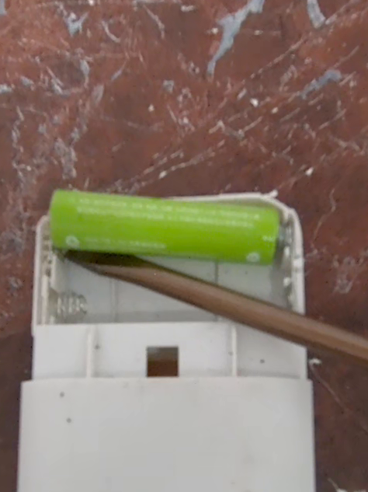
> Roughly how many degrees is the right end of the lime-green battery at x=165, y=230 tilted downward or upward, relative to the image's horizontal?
3 deg downward
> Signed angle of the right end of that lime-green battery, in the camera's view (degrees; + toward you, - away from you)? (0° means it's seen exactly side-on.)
2
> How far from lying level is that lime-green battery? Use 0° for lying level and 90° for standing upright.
2 deg
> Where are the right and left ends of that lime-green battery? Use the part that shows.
x=279, y=235 and x=50, y=225
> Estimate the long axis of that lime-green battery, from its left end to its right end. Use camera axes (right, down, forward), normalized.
x=1.00, y=0.04, z=0.00
